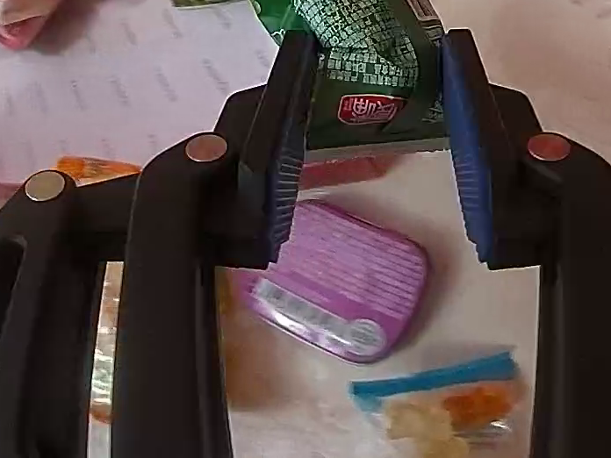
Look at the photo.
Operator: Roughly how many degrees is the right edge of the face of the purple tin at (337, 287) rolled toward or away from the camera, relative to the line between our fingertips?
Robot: toward by 11°
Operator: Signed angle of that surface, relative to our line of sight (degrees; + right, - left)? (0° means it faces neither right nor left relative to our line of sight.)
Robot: -15
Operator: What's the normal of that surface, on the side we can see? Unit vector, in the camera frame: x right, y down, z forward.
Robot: (-0.31, -0.19, -0.93)
